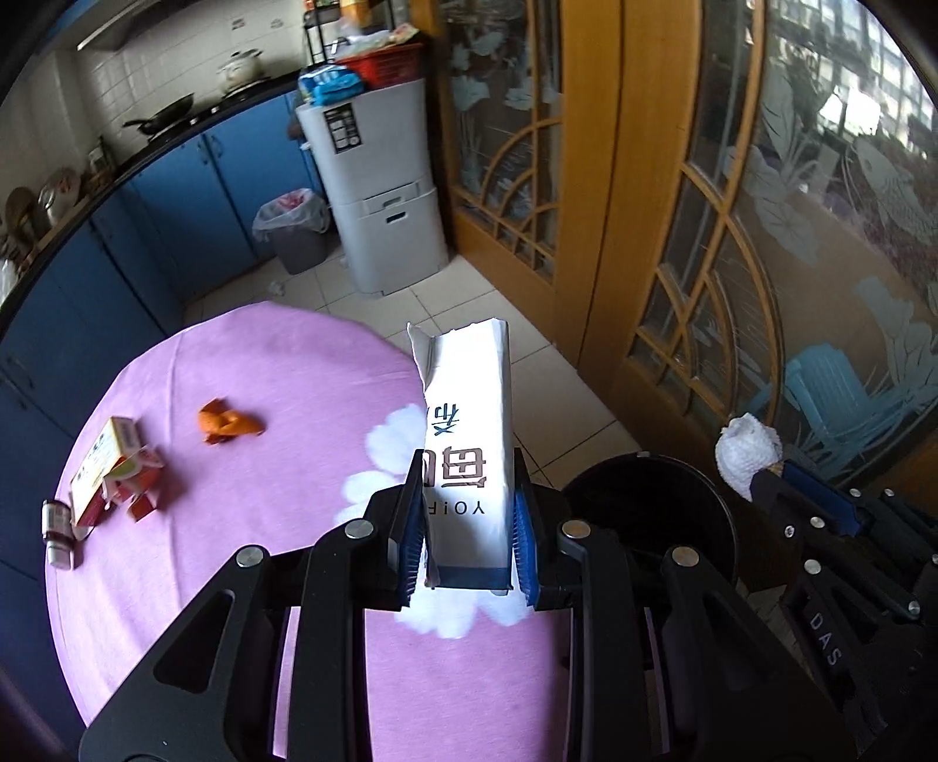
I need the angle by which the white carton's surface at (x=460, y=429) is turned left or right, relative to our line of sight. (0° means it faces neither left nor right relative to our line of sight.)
23 degrees left

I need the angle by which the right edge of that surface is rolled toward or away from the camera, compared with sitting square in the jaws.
21 degrees toward

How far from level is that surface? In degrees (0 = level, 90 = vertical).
19 degrees

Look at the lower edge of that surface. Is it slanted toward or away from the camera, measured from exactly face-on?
Toward

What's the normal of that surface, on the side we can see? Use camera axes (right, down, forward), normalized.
[-0.35, -0.37, -0.86]

